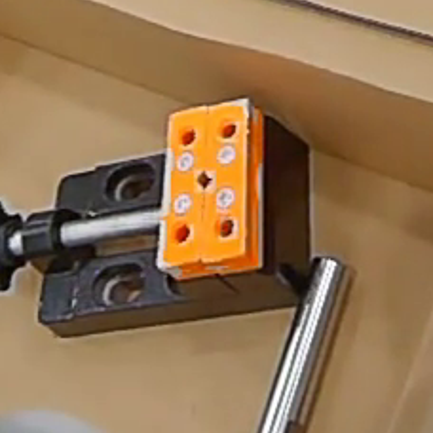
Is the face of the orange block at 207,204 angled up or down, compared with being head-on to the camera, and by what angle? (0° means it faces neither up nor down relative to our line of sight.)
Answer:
20° up.
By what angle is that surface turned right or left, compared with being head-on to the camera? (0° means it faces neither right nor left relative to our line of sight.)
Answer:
28° left.
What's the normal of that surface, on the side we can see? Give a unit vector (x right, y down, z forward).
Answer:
x=-0.45, y=-0.30, z=-0.84
